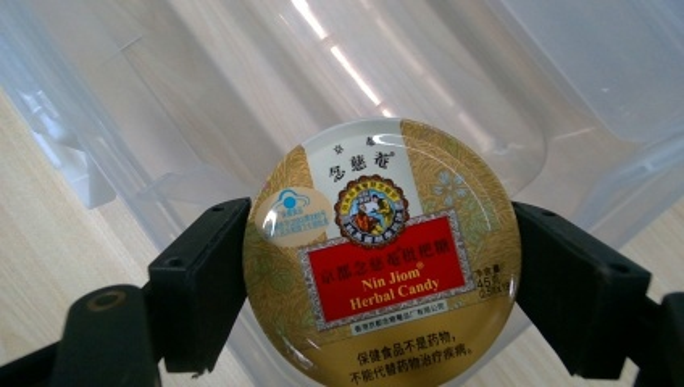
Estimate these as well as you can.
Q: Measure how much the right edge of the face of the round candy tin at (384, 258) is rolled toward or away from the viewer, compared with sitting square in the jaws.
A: 0 deg
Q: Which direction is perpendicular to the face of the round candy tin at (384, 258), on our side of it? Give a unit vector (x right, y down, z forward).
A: x=0.01, y=-0.04, z=-1.00
